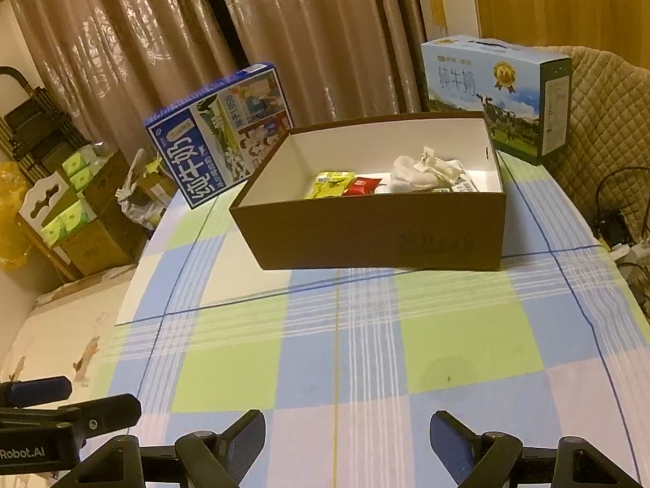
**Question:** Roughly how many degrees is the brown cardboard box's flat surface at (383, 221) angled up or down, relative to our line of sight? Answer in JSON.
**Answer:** {"direction": "down", "degrees": 40}

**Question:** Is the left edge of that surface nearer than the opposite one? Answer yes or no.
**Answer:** no

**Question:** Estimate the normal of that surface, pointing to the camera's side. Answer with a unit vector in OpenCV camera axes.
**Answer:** [-0.24, 0.68, -0.69]

